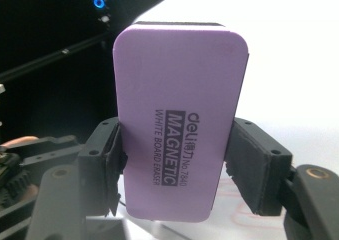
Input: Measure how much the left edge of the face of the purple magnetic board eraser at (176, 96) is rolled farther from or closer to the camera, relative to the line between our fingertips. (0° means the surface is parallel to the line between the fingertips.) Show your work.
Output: Normal (right, down, forward): (-0.05, 0.31, -0.95)
Line between the fingertips: (1.00, 0.01, 0.07)
Result: farther by 7 deg
